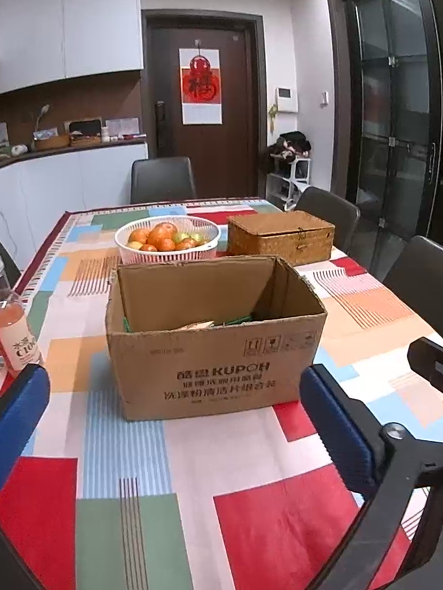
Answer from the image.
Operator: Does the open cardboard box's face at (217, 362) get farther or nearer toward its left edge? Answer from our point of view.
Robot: nearer
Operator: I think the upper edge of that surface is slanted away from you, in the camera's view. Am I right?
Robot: no
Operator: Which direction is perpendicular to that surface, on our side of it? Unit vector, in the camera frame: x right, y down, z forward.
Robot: [0.20, 0.55, -0.81]
